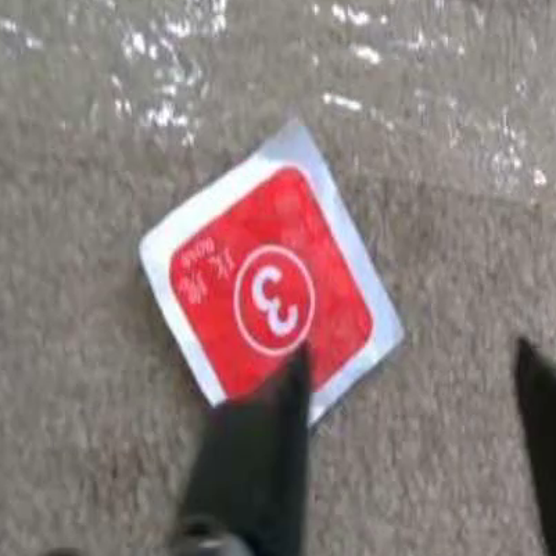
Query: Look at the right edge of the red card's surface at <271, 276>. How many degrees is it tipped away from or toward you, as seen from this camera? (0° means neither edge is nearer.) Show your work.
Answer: Normal (right, down, forward): [0.30, -0.17, -0.94]
Result: 17 degrees away
